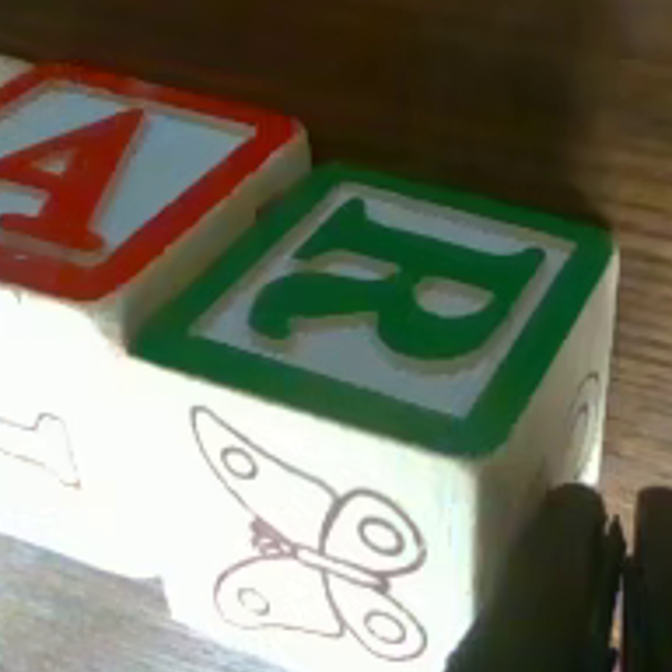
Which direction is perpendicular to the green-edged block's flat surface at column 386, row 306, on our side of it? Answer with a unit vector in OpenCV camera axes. [-0.06, -0.73, -0.68]
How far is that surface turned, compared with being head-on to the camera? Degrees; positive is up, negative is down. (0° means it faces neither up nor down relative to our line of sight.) 48
